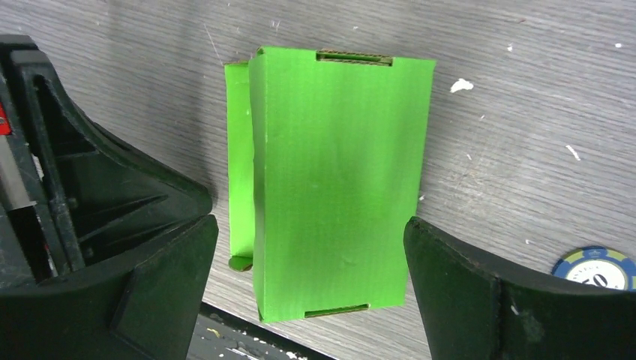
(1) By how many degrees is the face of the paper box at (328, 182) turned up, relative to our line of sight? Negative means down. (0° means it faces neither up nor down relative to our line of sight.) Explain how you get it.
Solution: Normal (right, down, forward): x=0.26, y=0.22, z=-0.94
Result: -14
